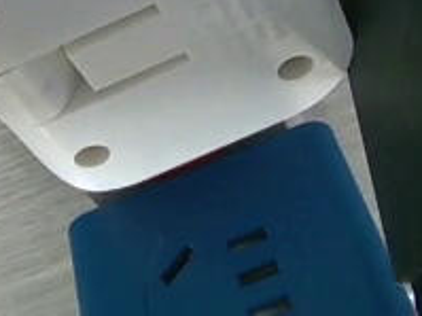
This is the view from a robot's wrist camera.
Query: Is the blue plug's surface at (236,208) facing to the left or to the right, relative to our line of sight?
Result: Left
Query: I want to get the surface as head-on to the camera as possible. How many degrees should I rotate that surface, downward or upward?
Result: Turn it 21 deg down
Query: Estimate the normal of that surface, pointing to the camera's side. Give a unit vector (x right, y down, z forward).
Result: x=-0.21, y=-0.39, z=-0.90
